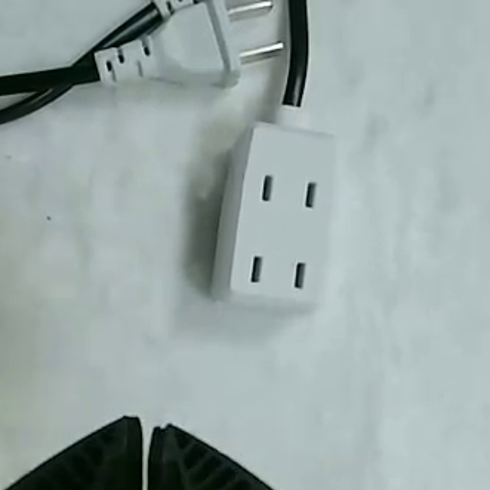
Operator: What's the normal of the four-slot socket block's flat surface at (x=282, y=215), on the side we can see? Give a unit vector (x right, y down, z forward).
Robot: x=0.20, y=-0.18, z=-0.96
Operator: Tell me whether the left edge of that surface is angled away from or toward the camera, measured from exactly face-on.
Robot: toward the camera
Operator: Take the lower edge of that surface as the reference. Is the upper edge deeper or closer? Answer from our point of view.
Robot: deeper
